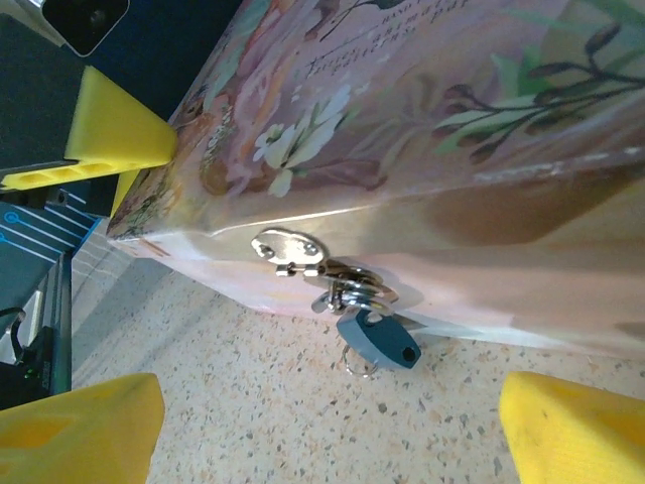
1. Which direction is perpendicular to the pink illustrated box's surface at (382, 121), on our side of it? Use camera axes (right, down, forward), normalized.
x=-0.64, y=-0.46, z=-0.62
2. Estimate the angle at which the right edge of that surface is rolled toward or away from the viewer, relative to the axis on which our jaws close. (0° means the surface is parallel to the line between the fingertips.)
39° toward the viewer
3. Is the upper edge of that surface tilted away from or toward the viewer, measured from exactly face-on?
away from the viewer
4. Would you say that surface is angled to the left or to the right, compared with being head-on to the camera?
to the left
